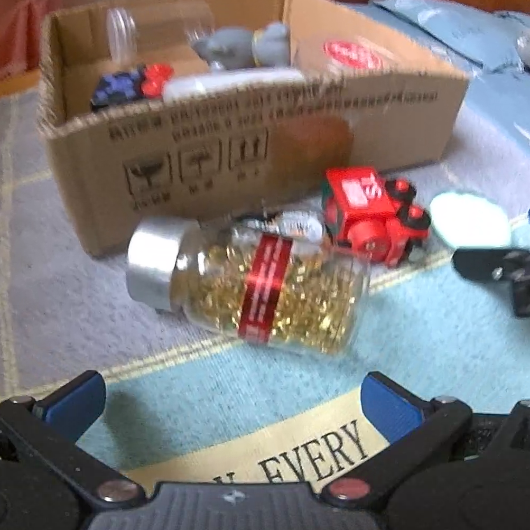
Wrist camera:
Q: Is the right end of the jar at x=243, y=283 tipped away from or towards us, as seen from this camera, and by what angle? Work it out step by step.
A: Ends: right x=360, y=313; left x=127, y=253
Axis, left to right (right, down, forward): [0.97, 0.24, -0.02]
Result: 4 degrees towards us
